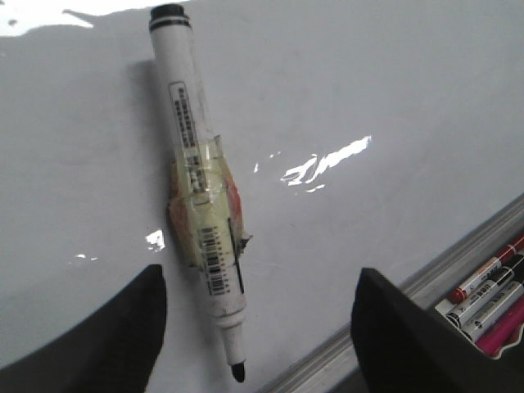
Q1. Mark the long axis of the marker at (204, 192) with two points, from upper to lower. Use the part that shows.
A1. (165, 4) and (241, 381)

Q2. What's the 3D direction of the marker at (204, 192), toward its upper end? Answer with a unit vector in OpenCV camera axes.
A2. (-0.18, -0.97, -0.14)

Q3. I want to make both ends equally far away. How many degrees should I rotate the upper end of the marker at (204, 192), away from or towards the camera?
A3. Turn it away from the camera by 8°

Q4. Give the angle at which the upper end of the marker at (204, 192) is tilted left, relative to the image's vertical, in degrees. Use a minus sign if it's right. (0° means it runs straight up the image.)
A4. 11

